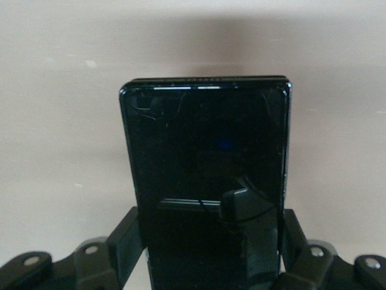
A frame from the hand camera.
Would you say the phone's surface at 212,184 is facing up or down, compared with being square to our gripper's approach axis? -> down
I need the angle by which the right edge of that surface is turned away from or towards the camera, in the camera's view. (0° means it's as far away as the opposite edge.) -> towards the camera by 5°
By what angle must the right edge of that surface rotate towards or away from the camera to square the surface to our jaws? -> turn it away from the camera by 1°
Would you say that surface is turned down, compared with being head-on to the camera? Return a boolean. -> true
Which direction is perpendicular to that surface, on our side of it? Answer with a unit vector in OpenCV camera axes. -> (-0.14, 0.41, -0.90)
